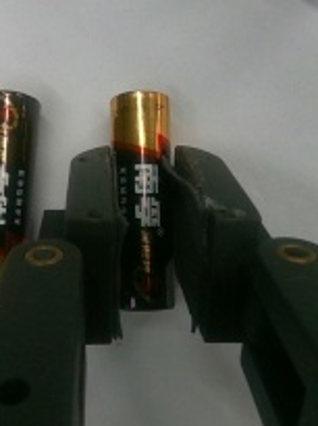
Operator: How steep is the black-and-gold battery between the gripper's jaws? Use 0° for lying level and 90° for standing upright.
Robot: 1 degree
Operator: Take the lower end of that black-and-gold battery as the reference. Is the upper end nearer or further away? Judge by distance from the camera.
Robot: further away
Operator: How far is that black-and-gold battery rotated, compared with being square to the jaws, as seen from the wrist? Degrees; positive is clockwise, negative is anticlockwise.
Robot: -4
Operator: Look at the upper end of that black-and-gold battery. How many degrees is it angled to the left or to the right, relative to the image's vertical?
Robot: left by 4 degrees
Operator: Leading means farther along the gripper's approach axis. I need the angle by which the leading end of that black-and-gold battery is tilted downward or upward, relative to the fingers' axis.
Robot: up by 63 degrees
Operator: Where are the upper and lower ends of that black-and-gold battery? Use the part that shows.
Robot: column 136, row 91 and column 151, row 309
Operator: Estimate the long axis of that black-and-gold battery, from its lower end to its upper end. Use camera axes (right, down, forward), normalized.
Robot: (-0.07, -0.99, 0.10)
